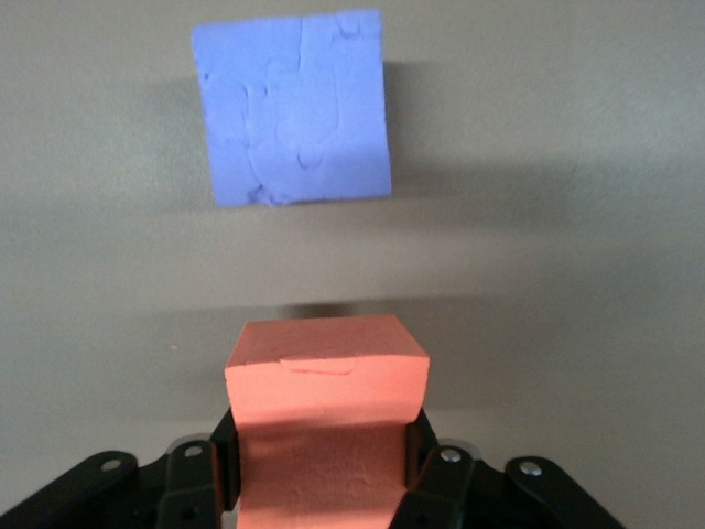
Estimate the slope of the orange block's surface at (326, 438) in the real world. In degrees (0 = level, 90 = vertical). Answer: 6 degrees
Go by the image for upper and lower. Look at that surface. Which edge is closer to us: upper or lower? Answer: upper
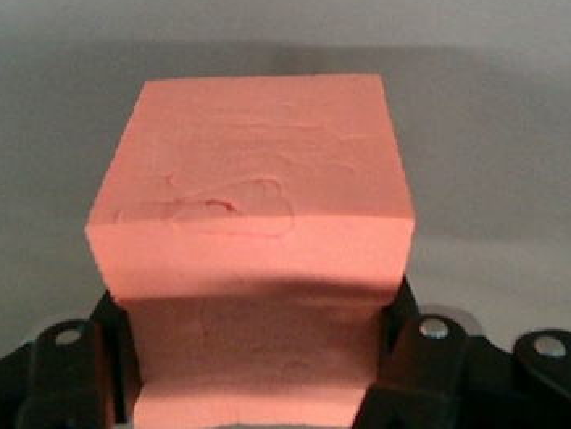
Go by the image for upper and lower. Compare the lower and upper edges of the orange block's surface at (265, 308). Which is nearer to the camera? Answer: upper
